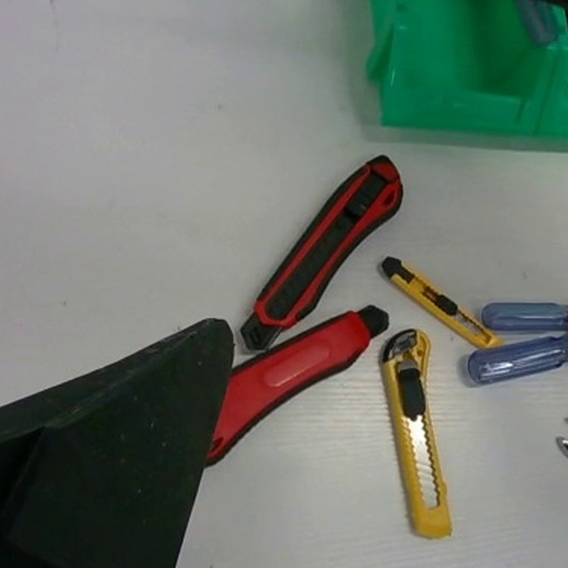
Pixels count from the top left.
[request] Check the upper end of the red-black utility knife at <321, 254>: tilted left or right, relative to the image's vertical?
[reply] Right
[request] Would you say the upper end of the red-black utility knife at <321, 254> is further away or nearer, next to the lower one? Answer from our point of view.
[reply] Further away
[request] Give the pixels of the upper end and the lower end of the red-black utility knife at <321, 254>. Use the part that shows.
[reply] <393, 163> and <247, 348>
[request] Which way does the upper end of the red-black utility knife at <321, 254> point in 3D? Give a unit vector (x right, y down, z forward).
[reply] x=0.59, y=-0.76, z=0.28
